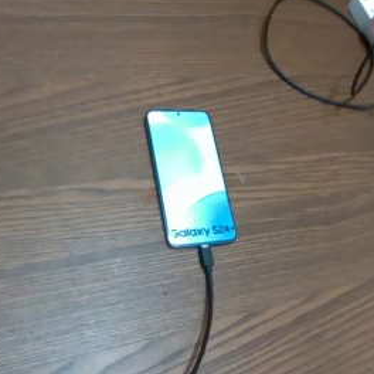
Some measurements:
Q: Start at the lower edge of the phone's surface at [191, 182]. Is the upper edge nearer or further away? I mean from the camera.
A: further away
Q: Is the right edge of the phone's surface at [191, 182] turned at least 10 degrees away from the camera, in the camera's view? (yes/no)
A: yes
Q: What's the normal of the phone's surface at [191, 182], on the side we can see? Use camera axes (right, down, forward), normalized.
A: [0.28, -0.43, -0.86]
